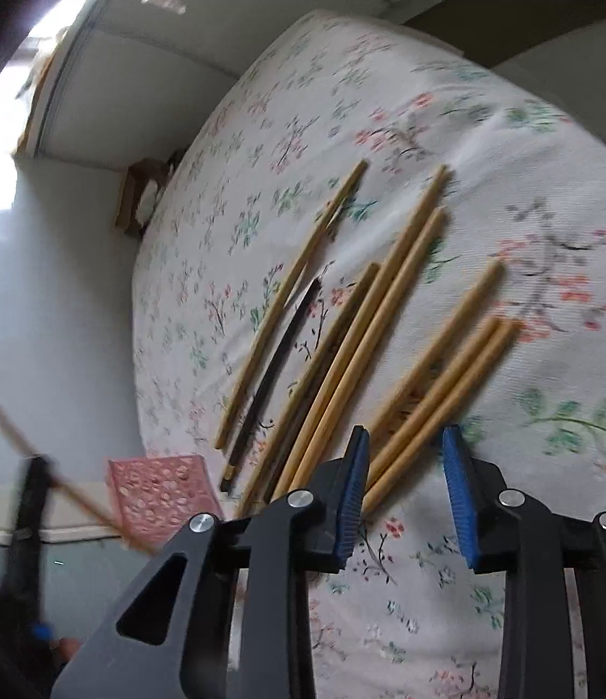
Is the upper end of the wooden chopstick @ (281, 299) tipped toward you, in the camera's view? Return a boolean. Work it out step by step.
Ends: upper (364, 160); lower (217, 449)
Axis, lower to upper (right, down, forward): [0.43, -0.78, -0.46]
Result: true
